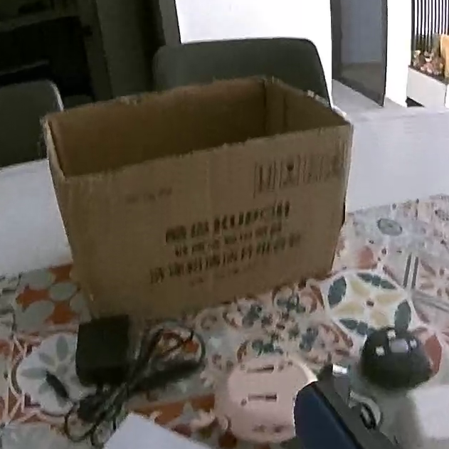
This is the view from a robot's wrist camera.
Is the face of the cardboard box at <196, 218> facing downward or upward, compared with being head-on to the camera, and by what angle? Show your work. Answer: Normal (right, down, forward): [0.37, 0.54, -0.75]
Result: downward by 34°
